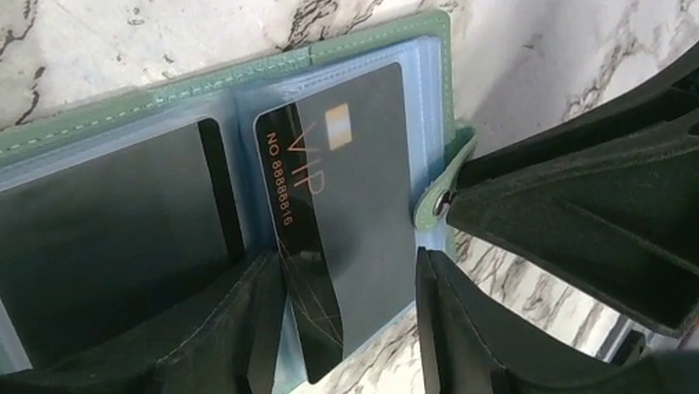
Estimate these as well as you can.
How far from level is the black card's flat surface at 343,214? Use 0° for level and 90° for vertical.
4°.

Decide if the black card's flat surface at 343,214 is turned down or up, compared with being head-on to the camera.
Down.

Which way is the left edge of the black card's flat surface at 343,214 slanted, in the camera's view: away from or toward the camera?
Toward the camera.

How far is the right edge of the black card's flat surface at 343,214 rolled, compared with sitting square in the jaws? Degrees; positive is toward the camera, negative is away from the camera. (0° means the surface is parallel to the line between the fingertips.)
-48

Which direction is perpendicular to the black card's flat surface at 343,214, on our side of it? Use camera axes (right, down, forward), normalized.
(0.72, 0.21, -0.67)

